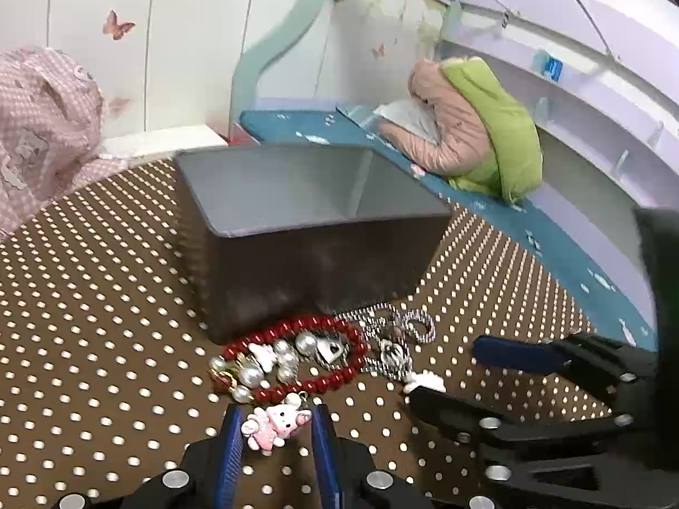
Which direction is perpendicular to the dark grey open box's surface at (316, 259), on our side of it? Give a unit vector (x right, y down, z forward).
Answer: (0.49, 0.60, -0.63)
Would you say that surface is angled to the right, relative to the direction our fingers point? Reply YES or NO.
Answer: YES
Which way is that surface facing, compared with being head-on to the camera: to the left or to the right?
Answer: Right.
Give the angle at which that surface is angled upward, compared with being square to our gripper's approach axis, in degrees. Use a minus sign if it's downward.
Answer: -37
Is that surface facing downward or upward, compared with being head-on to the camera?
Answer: Down.
